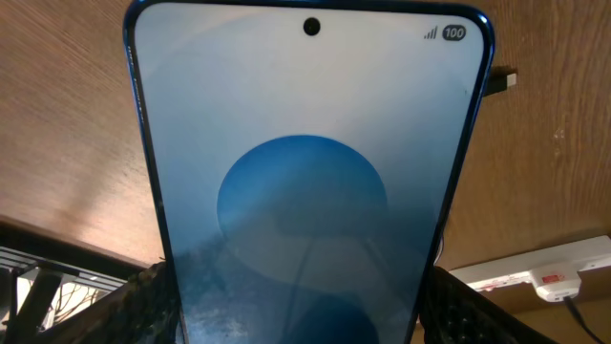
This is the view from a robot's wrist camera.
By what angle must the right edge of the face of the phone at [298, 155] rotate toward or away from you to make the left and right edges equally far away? Turn it away from me by 2°
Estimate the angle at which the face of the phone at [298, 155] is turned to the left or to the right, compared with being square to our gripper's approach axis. 0°
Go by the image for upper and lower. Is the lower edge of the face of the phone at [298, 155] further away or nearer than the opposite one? Further away
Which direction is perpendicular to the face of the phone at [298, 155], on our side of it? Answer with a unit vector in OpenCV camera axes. [0.00, 0.39, -0.92]
